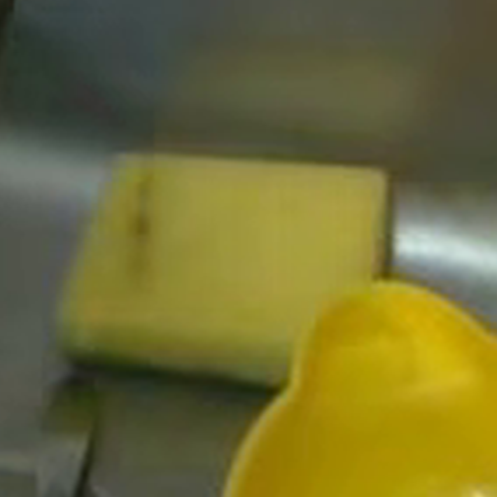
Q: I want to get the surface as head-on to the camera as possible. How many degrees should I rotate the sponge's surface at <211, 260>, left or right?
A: turn it 12 degrees right
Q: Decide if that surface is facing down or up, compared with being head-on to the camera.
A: up
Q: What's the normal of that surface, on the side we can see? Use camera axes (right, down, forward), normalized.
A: x=-0.15, y=-0.59, z=-0.79
